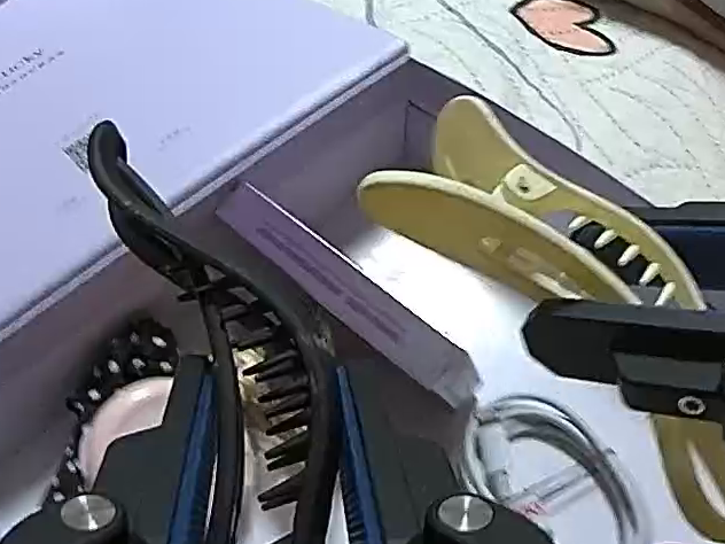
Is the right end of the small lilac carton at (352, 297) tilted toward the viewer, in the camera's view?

Yes.

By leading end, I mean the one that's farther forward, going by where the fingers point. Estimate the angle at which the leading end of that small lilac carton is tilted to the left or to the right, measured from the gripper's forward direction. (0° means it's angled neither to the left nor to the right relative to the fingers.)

44° to the left.

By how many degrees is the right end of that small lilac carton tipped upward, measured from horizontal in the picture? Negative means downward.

-39

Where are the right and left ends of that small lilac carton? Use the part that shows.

(477, 396) and (228, 196)

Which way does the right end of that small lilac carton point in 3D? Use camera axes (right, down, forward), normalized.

(0.72, 0.56, -0.40)

